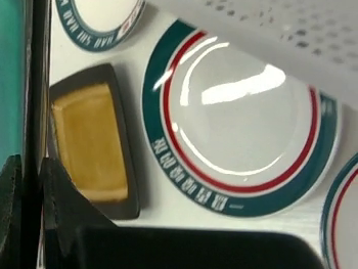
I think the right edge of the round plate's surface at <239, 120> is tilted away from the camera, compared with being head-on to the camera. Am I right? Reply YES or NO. NO
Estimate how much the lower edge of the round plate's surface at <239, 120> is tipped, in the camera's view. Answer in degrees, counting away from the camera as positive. 7
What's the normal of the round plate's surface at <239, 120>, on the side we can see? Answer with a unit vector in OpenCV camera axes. [-0.68, 0.12, -0.72]
